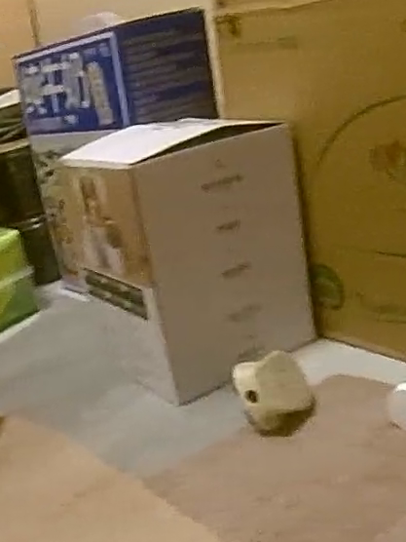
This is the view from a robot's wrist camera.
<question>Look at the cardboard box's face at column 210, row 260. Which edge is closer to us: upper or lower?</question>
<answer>Upper</answer>
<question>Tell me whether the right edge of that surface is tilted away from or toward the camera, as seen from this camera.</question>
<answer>Away</answer>
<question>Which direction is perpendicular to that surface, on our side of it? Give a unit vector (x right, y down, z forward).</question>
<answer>(0.53, 0.17, -0.83)</answer>
